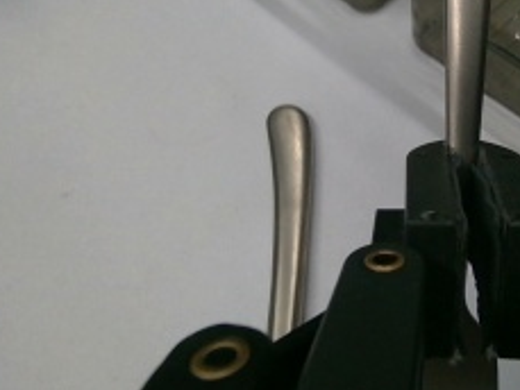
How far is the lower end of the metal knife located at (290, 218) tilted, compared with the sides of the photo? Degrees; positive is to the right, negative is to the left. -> -1
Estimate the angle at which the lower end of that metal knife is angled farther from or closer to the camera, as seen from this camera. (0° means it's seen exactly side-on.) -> 25 deg closer to the camera.
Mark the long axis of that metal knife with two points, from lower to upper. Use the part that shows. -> (289, 337) and (291, 105)
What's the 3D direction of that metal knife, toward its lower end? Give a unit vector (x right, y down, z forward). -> (-0.03, 0.90, -0.44)
